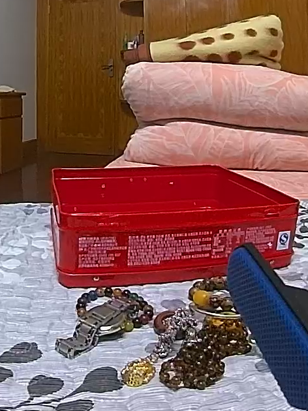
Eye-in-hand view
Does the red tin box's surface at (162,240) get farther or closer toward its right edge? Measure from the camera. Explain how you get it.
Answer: Normal (right, down, forward): [0.27, 0.26, -0.93]
Result: Farther
